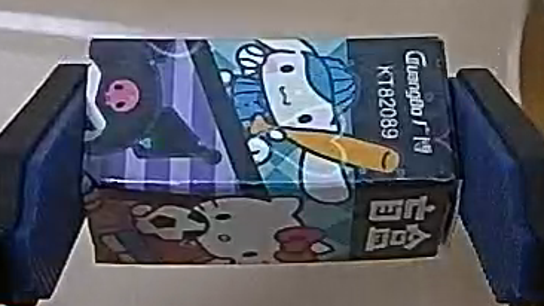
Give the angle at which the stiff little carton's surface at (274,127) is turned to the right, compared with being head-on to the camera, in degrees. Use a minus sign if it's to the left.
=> 1
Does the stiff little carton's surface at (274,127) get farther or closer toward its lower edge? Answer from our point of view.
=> Closer
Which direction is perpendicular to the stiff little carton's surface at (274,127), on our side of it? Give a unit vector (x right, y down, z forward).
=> (0.01, -0.43, -0.90)
